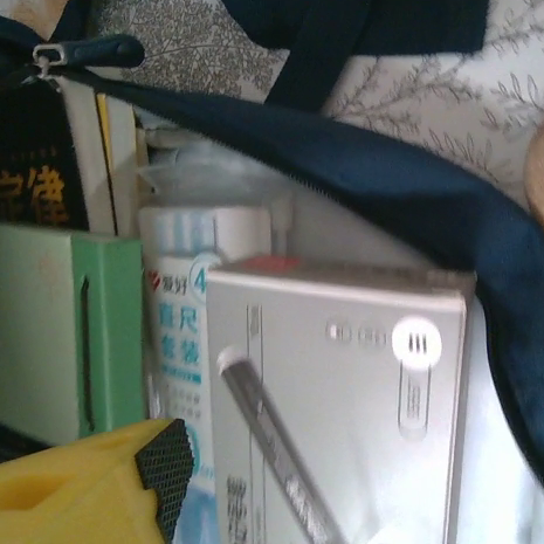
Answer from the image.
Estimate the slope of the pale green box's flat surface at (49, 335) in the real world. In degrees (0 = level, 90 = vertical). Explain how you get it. Normal (right, down, forward): (-0.60, 0.15, -0.79)
Up: (-0.60, 0.19, -0.78)
Result: 3°
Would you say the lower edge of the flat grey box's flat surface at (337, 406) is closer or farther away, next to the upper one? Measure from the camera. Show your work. Normal (right, down, forward): (-0.52, 0.20, -0.83)
Result: farther away
